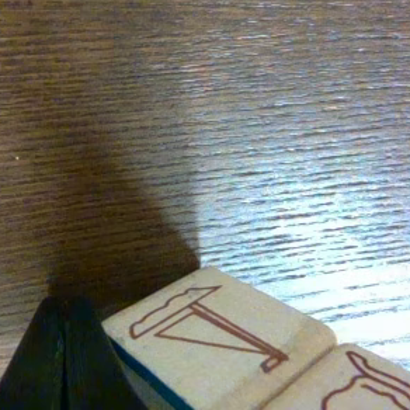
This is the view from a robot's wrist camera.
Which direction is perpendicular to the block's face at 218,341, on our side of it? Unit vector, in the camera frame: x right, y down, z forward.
[0.00, -0.88, -0.47]
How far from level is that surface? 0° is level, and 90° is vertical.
87°
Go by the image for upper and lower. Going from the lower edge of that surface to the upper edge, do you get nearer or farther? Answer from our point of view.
farther
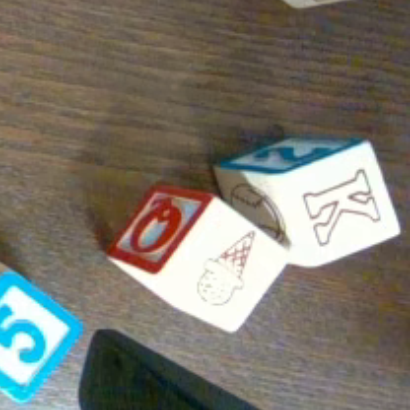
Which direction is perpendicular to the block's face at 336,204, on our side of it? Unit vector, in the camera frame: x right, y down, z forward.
[0.57, 0.13, -0.81]
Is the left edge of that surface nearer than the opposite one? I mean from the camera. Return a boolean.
true
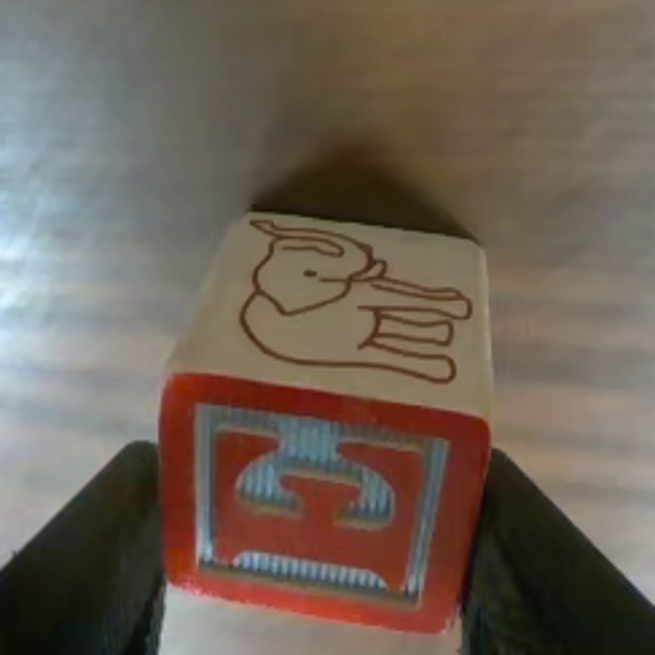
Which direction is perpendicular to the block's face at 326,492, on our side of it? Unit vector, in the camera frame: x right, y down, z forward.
[-0.14, 0.48, -0.86]
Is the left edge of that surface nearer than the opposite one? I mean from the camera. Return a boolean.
false
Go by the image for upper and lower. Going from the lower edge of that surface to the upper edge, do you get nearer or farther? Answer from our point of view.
nearer
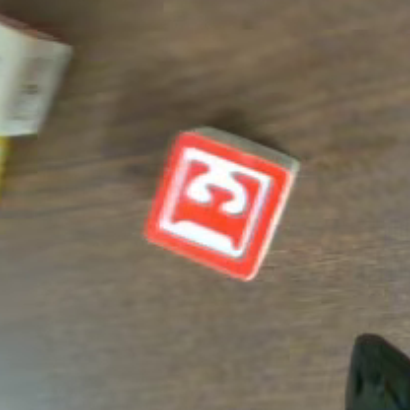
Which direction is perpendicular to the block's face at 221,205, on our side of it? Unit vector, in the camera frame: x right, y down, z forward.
[-0.20, 0.16, -0.97]
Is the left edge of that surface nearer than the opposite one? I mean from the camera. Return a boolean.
false
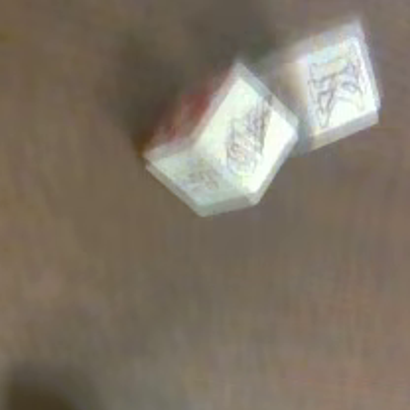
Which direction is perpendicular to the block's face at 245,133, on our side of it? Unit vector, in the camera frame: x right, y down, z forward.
[0.59, -0.13, -0.80]
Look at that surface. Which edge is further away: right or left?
the right edge
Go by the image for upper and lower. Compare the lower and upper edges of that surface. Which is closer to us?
the lower edge
